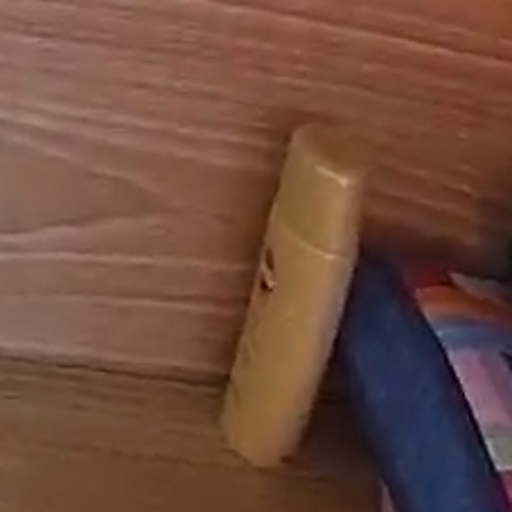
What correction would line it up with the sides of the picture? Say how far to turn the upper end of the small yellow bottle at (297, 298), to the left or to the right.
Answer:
turn it to the left by 13 deg
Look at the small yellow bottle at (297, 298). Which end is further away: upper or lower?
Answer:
the lower end
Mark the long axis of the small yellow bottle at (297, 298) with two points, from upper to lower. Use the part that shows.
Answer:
(333, 128) and (253, 467)
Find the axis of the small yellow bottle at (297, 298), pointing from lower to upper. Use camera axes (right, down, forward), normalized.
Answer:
x=0.21, y=-0.90, z=-0.38
